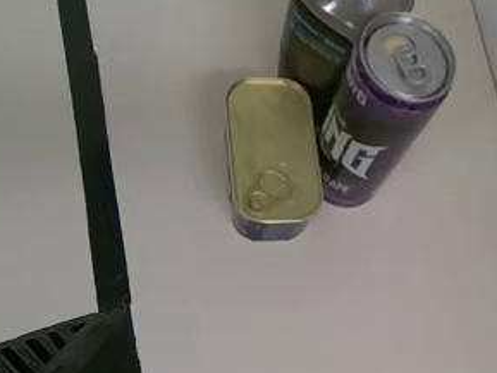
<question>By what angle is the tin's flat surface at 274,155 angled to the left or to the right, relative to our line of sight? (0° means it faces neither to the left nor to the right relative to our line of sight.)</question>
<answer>To the right by 6 deg.</answer>
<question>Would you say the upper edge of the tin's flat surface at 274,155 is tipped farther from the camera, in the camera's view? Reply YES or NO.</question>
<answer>YES</answer>
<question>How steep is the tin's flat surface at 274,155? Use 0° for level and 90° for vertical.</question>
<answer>4 deg.</answer>
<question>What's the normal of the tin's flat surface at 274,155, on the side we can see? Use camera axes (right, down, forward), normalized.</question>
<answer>[0.06, -0.34, -0.94]</answer>
